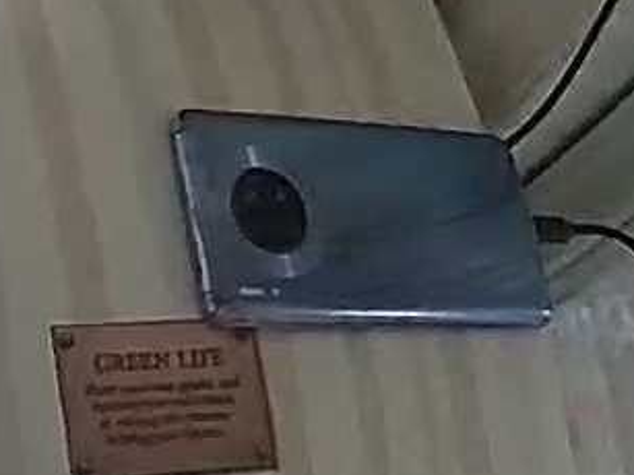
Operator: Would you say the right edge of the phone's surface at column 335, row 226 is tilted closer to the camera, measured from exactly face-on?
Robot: No.
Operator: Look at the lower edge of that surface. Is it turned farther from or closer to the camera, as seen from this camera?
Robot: Closer.
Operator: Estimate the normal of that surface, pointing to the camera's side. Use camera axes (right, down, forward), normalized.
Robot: [0.52, -0.40, -0.75]
